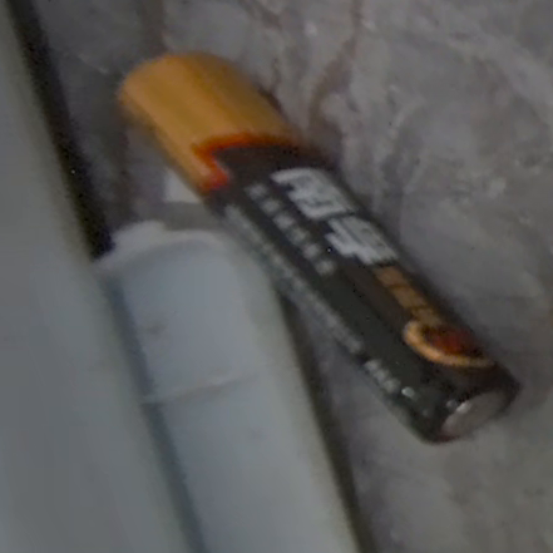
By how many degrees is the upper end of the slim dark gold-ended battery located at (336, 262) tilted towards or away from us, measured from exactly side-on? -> away from us by 30°
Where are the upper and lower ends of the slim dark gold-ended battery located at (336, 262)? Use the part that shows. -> (159, 57) and (478, 428)
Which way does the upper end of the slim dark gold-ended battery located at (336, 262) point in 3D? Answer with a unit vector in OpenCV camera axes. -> (-0.47, -0.73, 0.50)
